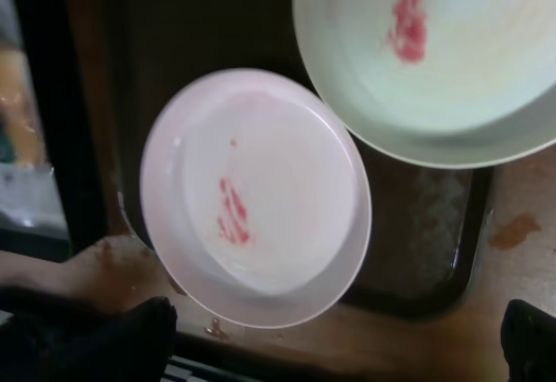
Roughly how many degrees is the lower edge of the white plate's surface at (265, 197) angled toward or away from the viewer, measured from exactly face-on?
16 deg away
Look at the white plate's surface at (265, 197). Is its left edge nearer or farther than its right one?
farther
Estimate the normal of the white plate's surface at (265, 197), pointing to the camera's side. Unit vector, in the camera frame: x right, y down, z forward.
x=-0.45, y=0.23, z=-0.87
